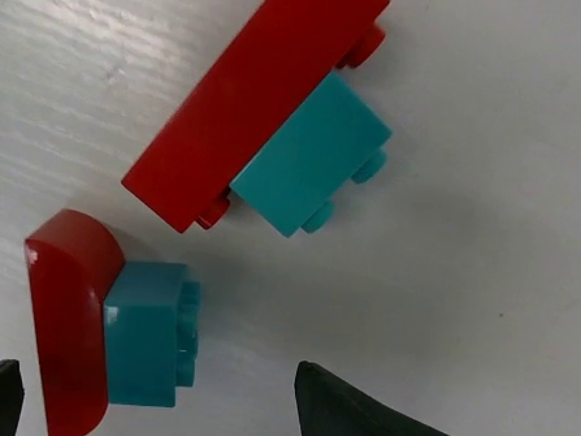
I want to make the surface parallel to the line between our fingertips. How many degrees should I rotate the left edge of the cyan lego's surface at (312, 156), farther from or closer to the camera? Turn it 4 degrees closer to the camera.
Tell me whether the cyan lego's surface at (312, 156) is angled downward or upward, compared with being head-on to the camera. Downward.
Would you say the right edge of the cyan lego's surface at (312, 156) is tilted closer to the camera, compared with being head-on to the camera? Nope.
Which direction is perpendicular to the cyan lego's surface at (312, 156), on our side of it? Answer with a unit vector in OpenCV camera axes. [0.12, 0.25, -0.96]
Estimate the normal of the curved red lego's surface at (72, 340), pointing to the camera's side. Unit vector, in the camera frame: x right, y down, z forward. [0.12, 0.25, -0.96]
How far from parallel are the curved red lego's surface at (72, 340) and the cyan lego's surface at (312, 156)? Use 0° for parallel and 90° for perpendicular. 0 degrees.
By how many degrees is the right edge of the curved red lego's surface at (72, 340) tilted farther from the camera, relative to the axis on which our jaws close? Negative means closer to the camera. -5
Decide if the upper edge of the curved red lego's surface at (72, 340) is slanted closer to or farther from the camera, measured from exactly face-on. Closer to the camera.
